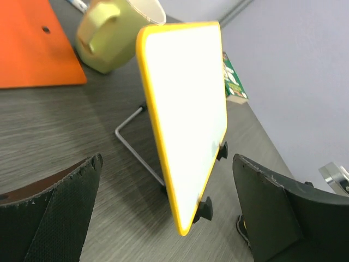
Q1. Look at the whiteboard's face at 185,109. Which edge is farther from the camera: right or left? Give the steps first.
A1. Normal (right, down, forward): [0.92, 0.01, -0.40]
Result: The right edge

